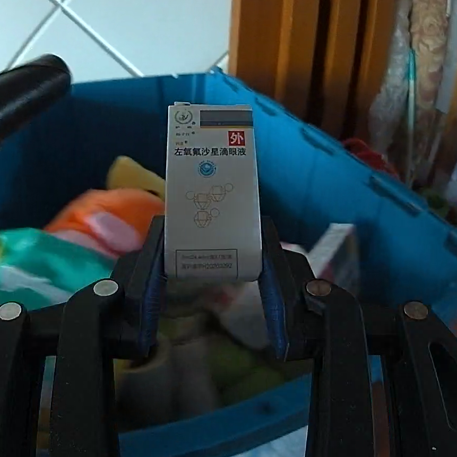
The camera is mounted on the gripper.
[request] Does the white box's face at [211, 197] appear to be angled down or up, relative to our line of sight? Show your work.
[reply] Normal (right, down, forward): x=0.10, y=-0.13, z=-0.99
Result: up
